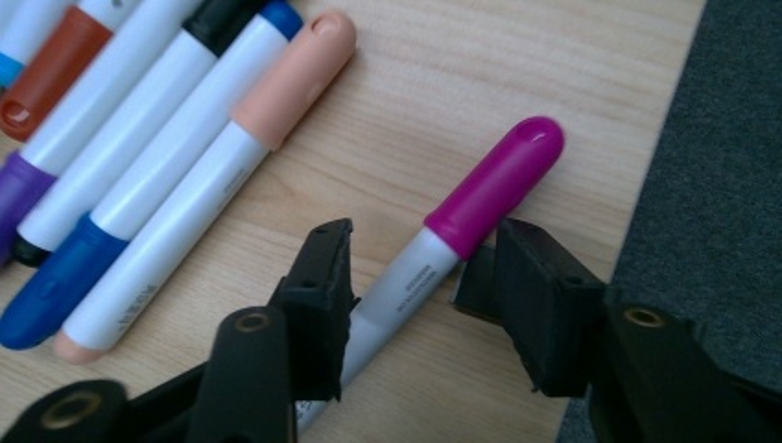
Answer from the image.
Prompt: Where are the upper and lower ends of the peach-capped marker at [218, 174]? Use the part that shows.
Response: [347, 17] and [68, 360]

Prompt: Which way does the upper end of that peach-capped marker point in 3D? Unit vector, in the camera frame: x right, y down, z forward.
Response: [0.63, -0.78, 0.00]

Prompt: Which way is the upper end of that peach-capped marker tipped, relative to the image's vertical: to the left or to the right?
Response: To the right.

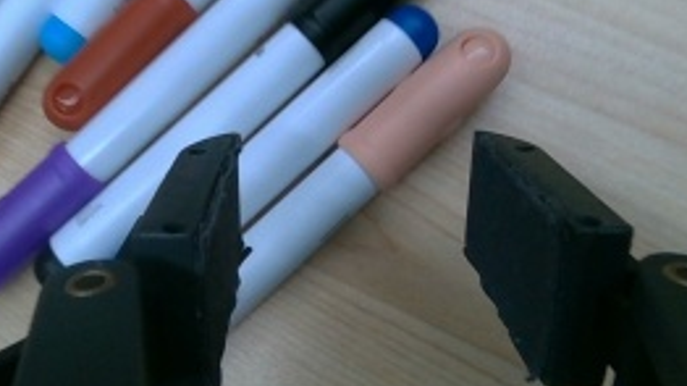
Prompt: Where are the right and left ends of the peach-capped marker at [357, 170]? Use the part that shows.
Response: [500, 36] and [215, 303]

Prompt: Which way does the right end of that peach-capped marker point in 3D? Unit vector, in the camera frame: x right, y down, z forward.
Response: [0.73, -0.68, 0.00]

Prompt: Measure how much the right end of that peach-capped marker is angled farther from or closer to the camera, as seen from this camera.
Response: 3 degrees farther from the camera.

